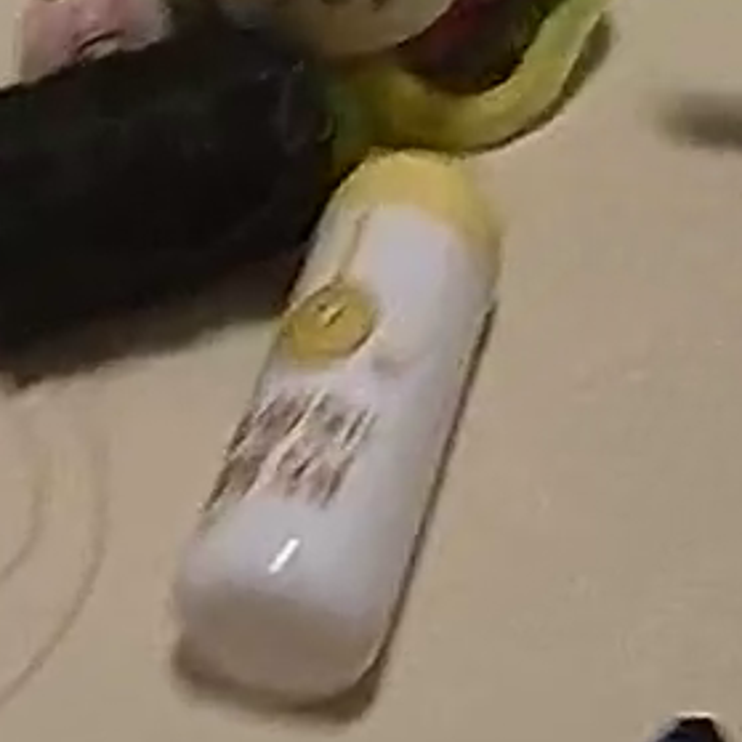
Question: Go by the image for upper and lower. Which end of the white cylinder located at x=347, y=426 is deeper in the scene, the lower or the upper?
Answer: The upper end

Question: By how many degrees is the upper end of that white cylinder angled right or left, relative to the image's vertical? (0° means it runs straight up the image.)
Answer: 18° right

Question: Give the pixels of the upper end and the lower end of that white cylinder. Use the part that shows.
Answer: x=431, y=154 and x=258, y=697

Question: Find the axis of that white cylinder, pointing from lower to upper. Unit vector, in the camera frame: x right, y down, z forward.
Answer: x=0.23, y=-0.73, z=0.65

